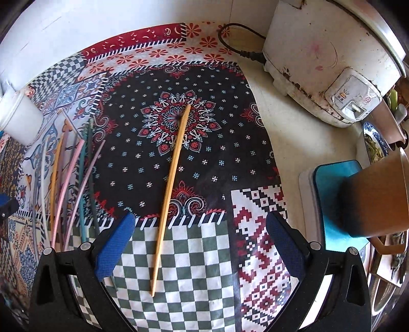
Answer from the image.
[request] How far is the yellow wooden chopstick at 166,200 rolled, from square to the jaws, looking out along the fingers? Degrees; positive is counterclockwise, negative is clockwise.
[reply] -10
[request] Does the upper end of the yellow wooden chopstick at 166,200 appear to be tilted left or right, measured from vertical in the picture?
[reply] Right
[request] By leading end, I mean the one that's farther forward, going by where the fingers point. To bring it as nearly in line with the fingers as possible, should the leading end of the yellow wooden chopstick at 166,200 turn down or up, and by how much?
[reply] Turn it down by 57°
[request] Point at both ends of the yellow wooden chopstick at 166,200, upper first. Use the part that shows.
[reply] 188,104 and 152,296
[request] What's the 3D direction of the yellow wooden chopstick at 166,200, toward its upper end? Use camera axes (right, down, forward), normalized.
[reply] [0.14, -0.93, 0.34]
